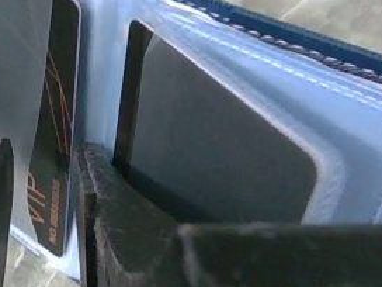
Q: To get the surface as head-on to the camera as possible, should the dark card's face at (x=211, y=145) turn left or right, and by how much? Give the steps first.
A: Normal (right, down, forward): x=-0.55, y=0.36, z=-0.75
Result: turn it 34° right
